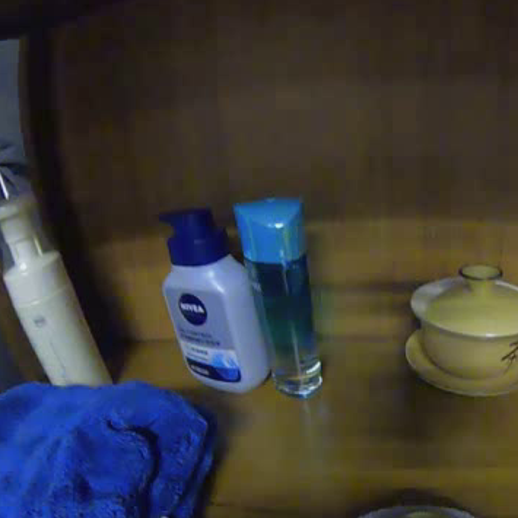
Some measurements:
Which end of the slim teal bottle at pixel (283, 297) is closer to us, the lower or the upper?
upper
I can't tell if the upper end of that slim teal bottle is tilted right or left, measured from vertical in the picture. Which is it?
left
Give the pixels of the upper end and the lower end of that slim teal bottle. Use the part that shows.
(264, 199) and (304, 396)
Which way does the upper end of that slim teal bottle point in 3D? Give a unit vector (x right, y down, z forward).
[-0.18, -0.91, -0.37]
